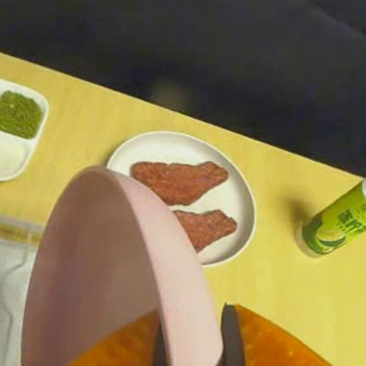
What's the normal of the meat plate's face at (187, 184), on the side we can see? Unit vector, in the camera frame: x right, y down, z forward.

[0.35, -0.52, -0.78]

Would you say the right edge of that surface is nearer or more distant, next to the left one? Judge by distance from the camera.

More distant.

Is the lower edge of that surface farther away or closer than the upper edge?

Closer.

